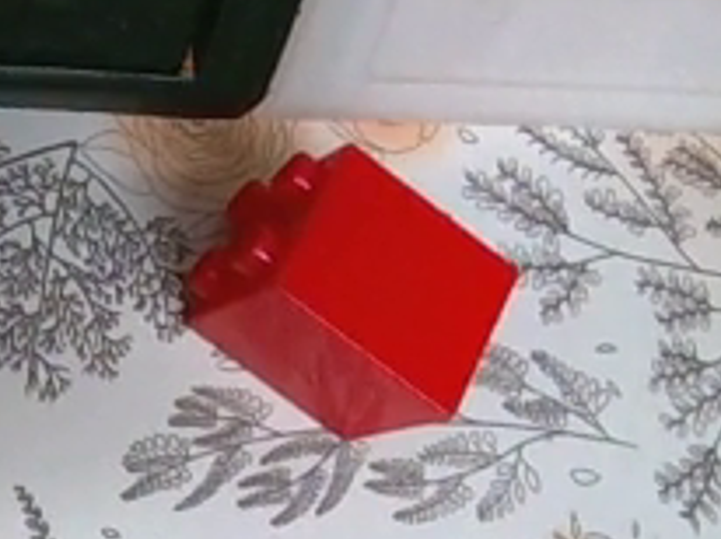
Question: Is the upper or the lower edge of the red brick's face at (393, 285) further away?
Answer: The upper edge.

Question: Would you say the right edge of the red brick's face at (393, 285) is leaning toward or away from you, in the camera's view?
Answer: Away from me.

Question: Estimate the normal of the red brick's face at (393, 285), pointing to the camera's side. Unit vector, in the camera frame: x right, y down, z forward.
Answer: x=0.53, y=-0.22, z=-0.82

